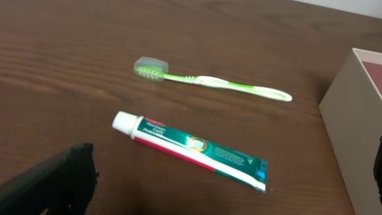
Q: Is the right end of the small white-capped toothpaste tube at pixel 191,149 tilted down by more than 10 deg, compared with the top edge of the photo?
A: Yes
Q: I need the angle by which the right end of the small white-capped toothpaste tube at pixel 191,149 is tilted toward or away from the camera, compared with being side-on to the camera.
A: Toward by 1 deg
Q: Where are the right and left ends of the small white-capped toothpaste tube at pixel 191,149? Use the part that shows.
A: 268,178 and 114,119
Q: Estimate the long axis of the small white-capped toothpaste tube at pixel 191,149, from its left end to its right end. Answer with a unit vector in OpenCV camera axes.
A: (0.93, 0.36, -0.06)
